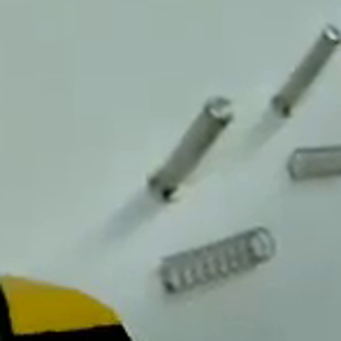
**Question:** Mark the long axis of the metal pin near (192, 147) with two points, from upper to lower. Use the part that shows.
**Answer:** (227, 99) and (156, 194)

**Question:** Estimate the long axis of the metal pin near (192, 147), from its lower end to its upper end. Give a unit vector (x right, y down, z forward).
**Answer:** x=0.40, y=-0.51, z=-0.76

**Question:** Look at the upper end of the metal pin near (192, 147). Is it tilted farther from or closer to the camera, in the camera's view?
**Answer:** closer

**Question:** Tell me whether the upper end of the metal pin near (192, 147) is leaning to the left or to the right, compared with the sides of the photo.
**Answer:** right

